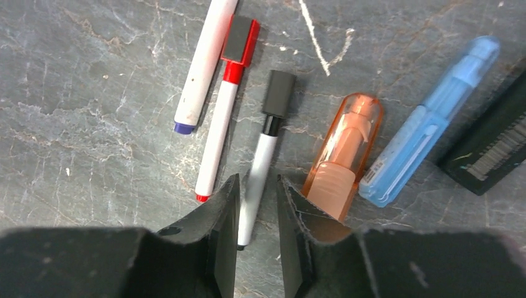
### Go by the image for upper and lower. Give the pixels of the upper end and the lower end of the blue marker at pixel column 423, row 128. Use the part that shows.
column 494, row 37 and column 367, row 200

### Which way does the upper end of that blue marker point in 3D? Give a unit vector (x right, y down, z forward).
(0.55, -0.82, -0.17)

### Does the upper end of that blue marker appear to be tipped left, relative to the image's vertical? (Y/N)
N

